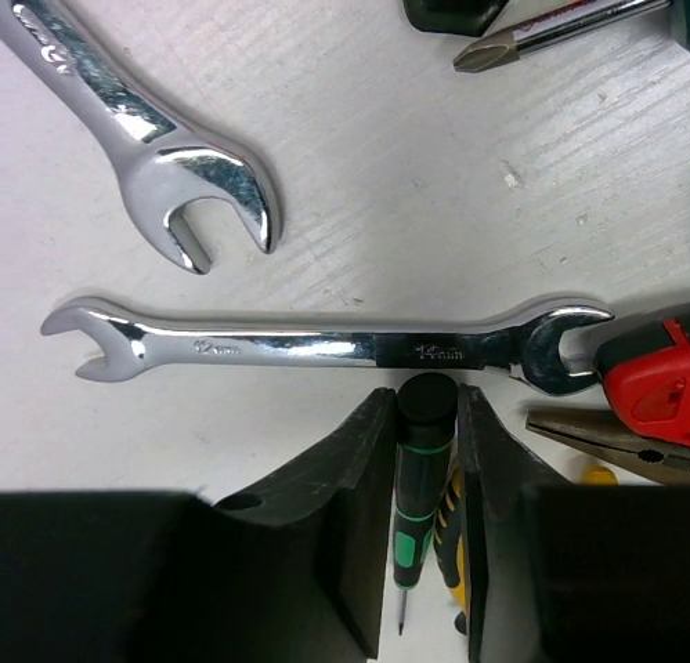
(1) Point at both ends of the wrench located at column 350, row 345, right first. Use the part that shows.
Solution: column 613, row 349 and column 42, row 341
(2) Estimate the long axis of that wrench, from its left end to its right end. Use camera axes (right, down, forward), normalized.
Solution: x=0.98, y=0.01, z=-0.18
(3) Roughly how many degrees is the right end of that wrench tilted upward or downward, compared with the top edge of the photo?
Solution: 1 degree downward
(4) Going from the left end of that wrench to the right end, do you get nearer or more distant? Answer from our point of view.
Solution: nearer
